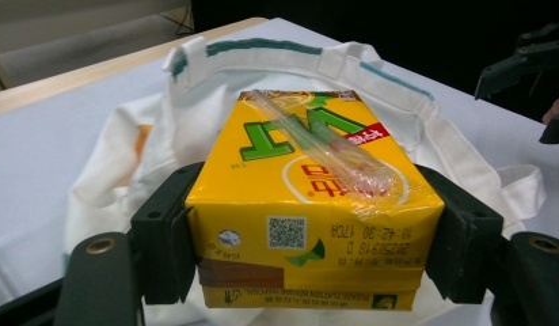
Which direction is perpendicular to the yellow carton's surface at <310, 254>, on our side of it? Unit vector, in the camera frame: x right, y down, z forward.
x=-0.03, y=0.39, z=-0.92
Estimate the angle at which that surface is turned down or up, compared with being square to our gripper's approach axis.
6° down
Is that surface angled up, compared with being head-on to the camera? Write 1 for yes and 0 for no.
0
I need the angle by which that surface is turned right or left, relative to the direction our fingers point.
3° left
